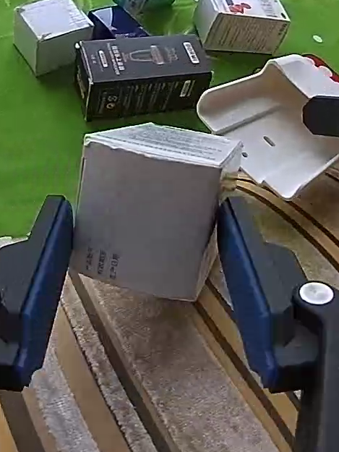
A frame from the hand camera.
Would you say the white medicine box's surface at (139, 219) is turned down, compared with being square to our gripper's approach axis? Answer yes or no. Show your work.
Normal (right, down, forward): x=-0.13, y=0.26, z=-0.96
Fingers: x=-0.07, y=-0.54, z=0.84
Result: no
